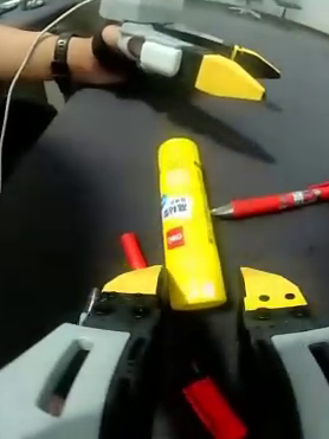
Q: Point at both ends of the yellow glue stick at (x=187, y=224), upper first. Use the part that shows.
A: (x=175, y=138) and (x=201, y=309)
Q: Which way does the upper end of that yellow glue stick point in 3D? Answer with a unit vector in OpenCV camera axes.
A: [-0.07, -0.88, 0.47]
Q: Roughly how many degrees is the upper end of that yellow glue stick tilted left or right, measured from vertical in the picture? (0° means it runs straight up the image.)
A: 9° left.
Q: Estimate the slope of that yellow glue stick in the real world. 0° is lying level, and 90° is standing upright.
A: 2°.
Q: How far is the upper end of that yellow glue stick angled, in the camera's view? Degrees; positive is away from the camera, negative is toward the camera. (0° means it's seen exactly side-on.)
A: 30
